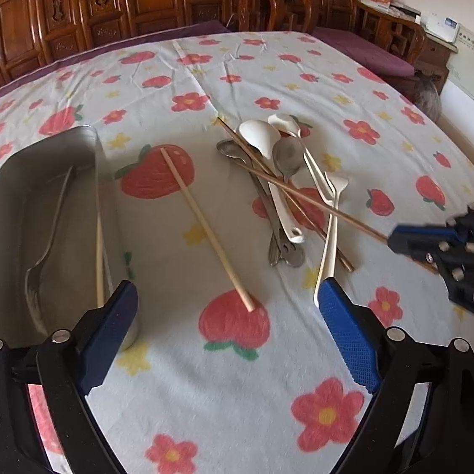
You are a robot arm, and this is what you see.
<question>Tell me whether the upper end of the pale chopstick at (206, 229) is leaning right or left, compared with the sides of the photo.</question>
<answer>left</answer>
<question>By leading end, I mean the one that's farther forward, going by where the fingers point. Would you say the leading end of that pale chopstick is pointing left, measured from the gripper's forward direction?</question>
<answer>yes</answer>
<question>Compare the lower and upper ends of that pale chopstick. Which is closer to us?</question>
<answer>lower</answer>
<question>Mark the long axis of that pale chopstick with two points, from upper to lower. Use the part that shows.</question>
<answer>(162, 147) and (253, 310)</answer>
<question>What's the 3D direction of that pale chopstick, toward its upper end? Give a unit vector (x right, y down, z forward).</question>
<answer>x=-0.48, y=-0.77, z=0.42</answer>
